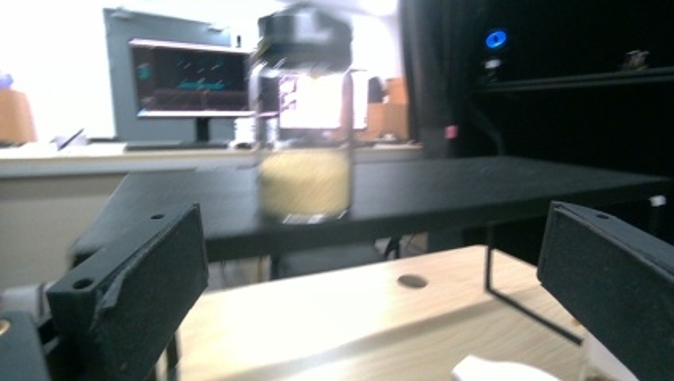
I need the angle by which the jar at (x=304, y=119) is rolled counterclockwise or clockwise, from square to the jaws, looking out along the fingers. clockwise by 1°
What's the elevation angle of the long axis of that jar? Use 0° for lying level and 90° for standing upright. 89°
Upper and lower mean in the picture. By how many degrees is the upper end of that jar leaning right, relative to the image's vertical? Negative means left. 0
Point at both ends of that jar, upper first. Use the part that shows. (x=304, y=3) and (x=304, y=223)
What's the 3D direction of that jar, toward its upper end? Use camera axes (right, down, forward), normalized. [0.02, -0.97, -0.23]
